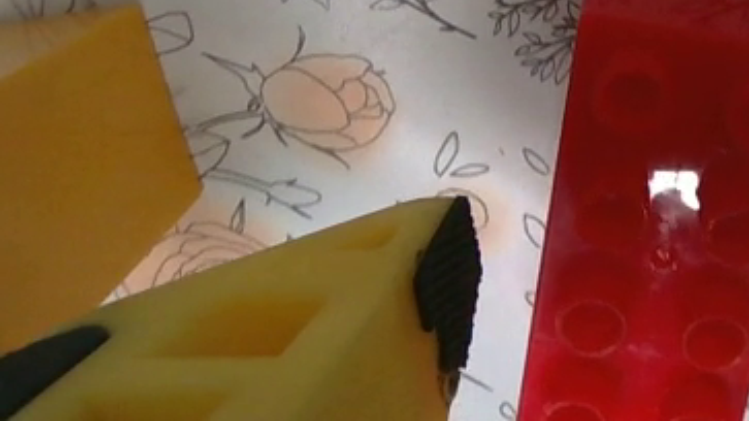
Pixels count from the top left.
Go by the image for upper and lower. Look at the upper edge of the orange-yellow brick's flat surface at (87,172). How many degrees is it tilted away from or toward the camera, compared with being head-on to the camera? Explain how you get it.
Normal (right, down, forward): (0.90, -0.04, -0.43)
Result: 2° away
